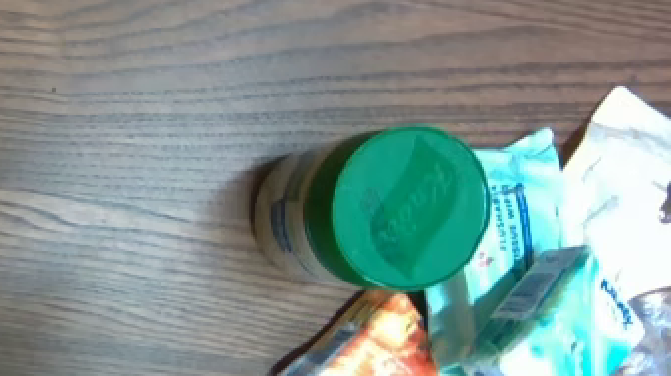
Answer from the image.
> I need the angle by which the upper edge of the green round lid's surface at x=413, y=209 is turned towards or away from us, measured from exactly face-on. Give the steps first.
Normal (right, down, forward): [0.43, -0.07, -0.90]
Result: 2 degrees away
